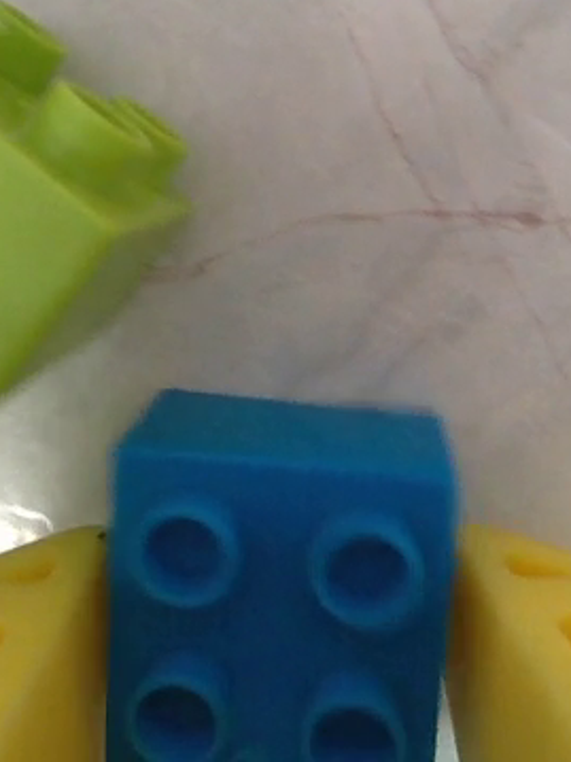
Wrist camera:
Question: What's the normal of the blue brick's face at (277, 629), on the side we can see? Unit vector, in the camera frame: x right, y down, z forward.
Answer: (-0.04, 0.25, -0.97)

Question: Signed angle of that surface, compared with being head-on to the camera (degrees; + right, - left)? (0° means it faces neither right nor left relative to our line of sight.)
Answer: -3

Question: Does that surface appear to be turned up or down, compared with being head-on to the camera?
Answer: Down

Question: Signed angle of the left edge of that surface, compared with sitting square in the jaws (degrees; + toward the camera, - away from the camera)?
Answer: -3

